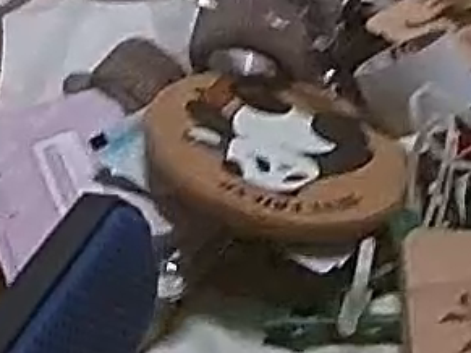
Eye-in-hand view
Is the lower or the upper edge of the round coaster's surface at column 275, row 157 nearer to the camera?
The lower edge.

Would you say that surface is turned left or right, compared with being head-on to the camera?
Right.

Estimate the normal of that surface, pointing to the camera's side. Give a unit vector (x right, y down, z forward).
(0.20, -0.81, -0.56)

